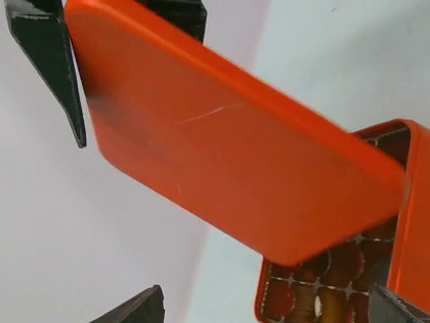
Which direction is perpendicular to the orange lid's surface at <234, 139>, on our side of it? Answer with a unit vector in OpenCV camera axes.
x=-0.41, y=0.77, z=-0.49
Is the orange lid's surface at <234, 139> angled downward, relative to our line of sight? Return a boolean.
true
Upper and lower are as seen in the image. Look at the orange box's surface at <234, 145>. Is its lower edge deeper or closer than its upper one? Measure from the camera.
deeper
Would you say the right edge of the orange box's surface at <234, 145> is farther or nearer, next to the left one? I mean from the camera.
nearer
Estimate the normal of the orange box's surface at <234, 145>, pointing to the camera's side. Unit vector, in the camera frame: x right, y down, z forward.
x=-0.41, y=0.77, z=-0.49
